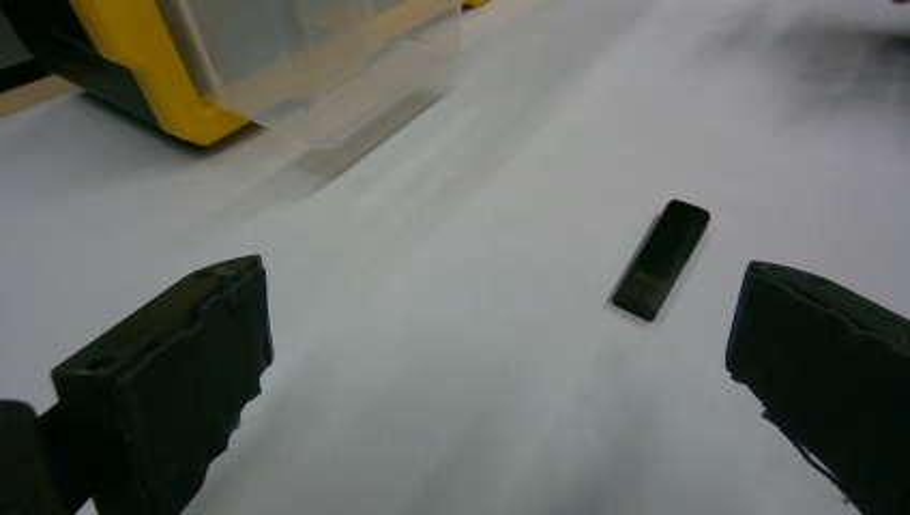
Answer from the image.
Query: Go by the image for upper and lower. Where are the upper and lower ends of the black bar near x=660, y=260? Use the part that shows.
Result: x=693, y=205 and x=629, y=312
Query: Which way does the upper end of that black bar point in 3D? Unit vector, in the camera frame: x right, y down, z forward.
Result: (0.60, -0.60, 0.53)
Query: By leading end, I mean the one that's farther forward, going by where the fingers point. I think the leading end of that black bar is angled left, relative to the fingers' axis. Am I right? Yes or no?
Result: no
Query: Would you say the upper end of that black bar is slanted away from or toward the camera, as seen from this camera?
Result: away from the camera
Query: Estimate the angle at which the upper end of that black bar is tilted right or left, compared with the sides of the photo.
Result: right by 31°
